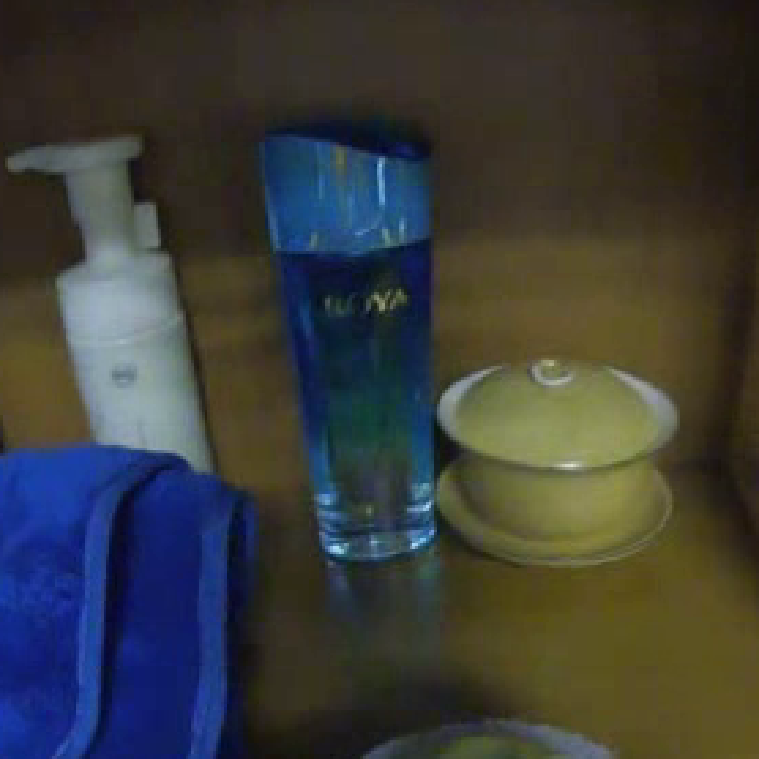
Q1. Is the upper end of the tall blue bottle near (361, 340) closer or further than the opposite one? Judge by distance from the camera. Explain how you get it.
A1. Ends: upper (343, 123); lower (385, 557)
Axis, lower to upper (right, down, forward): x=-0.07, y=-0.86, z=-0.51
Result: Closer

